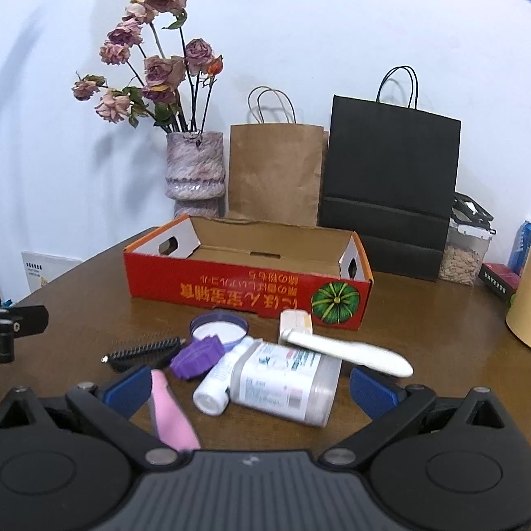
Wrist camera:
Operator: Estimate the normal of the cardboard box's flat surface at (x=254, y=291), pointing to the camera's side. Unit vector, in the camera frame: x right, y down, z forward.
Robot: x=-0.18, y=0.40, z=-0.90
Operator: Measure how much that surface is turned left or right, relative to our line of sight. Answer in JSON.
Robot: {"direction": "left", "degrees": 14}
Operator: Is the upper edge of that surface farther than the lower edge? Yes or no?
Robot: No
